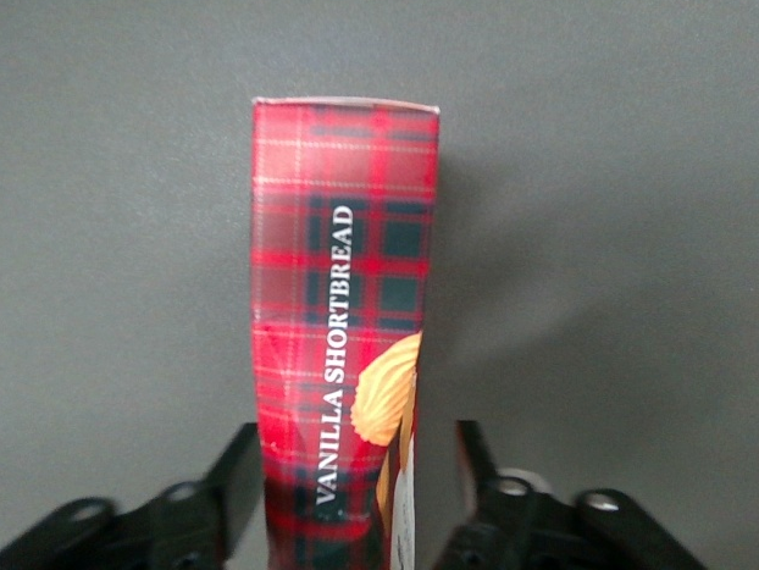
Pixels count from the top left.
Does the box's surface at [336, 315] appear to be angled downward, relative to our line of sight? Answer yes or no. Yes
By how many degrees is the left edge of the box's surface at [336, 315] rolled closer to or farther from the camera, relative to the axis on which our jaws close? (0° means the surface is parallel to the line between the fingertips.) 0°
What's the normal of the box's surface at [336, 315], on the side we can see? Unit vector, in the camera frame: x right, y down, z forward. x=-0.03, y=0.10, z=-0.99
